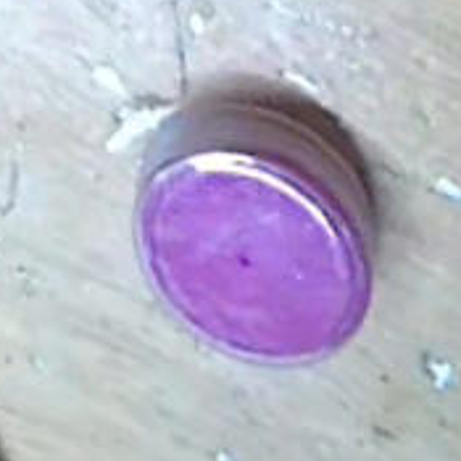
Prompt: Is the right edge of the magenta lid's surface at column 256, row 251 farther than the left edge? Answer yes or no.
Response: No

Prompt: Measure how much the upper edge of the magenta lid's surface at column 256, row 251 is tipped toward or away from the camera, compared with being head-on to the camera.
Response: Toward the camera by 33°

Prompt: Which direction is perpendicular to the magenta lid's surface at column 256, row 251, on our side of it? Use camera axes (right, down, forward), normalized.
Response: [-0.13, 0.53, -0.84]

